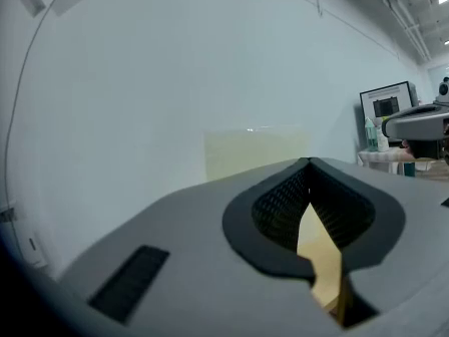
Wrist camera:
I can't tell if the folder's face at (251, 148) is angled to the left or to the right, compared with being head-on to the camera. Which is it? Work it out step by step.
Normal (right, down, forward): x=0.12, y=0.26, z=-0.96
Result: Right

